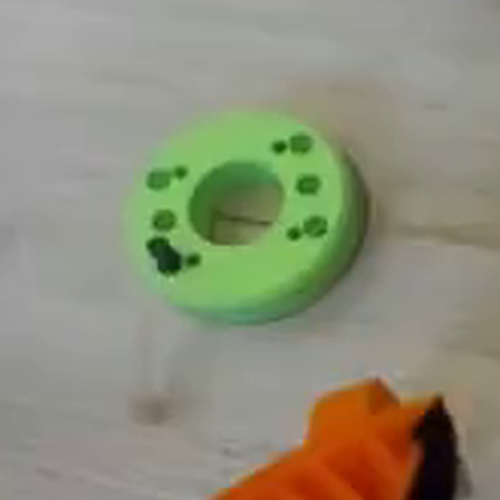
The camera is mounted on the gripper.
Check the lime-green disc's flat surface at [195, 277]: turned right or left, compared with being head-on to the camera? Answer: left
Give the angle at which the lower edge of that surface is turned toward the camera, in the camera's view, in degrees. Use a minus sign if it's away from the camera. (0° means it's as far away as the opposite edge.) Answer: 26
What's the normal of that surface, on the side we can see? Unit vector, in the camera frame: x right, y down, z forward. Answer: x=-0.37, y=-0.42, z=-0.83
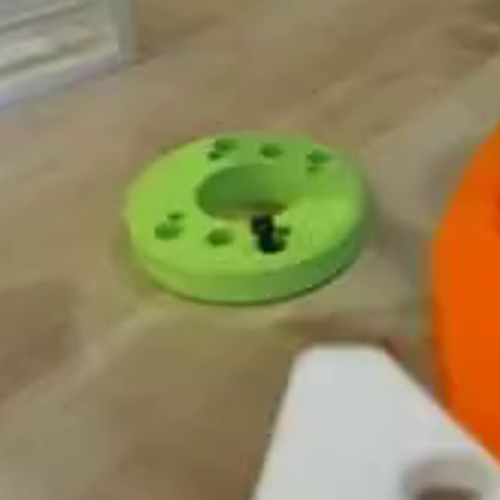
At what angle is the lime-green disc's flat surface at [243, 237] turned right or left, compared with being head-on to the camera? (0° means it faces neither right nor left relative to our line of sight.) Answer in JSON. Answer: {"direction": "left", "degrees": 9}
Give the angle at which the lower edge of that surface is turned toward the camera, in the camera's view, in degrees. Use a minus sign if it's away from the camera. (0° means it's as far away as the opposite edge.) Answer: 50
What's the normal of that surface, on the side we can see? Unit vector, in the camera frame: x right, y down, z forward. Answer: x=-0.10, y=-0.75, z=-0.65
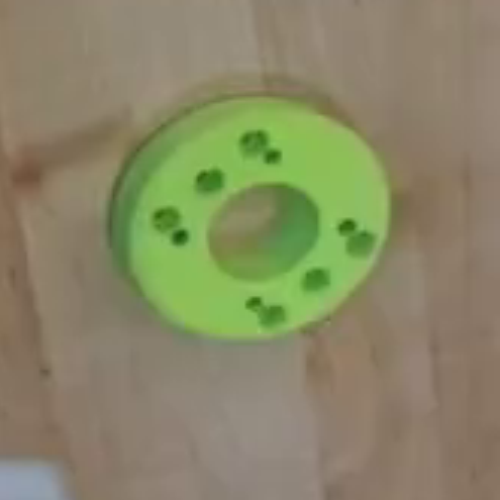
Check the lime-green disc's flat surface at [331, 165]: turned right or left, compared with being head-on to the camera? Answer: right
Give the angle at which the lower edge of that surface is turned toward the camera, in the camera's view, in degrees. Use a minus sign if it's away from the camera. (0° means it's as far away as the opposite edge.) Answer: -25
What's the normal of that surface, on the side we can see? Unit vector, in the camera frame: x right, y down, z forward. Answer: x=0.47, y=0.42, z=-0.78
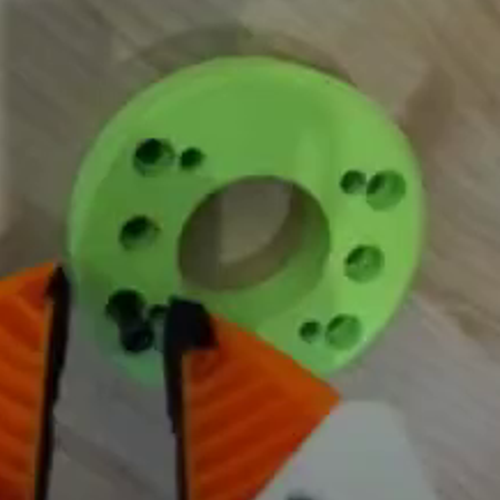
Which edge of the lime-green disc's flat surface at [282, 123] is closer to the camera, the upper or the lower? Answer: upper
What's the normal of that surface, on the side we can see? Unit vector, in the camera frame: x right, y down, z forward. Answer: x=0.26, y=0.34, z=-0.90
